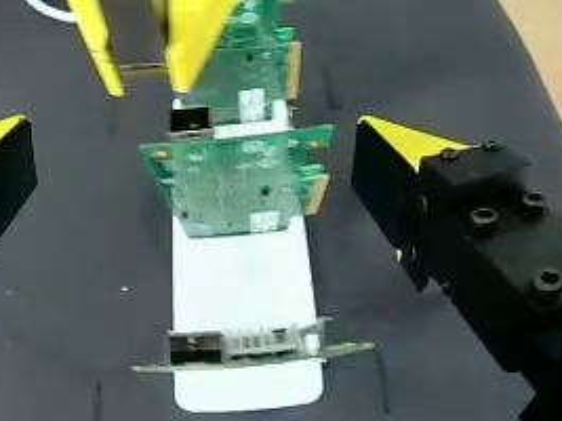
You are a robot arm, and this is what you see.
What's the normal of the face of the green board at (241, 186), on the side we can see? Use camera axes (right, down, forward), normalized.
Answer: (0.14, 0.94, -0.31)
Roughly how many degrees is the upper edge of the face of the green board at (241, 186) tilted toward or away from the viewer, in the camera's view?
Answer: 68 degrees toward the viewer
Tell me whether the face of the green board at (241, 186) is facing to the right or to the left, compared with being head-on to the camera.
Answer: to the right
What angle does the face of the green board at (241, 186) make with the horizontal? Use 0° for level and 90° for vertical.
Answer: 89 degrees
